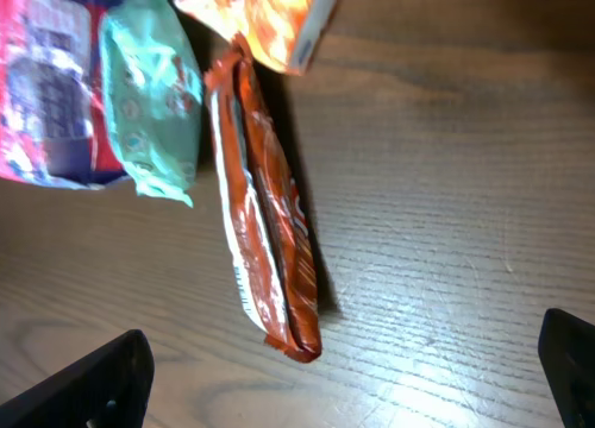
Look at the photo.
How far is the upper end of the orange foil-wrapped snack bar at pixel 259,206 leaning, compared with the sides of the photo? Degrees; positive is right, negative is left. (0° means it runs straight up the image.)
-13
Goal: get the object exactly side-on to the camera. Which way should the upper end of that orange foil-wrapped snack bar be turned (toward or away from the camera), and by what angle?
Turn it away from the camera by 4 deg
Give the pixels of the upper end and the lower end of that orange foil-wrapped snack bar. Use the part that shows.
222,39 and 296,365
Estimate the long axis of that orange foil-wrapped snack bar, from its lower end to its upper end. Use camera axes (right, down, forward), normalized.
x=-0.21, y=-0.97, z=-0.10
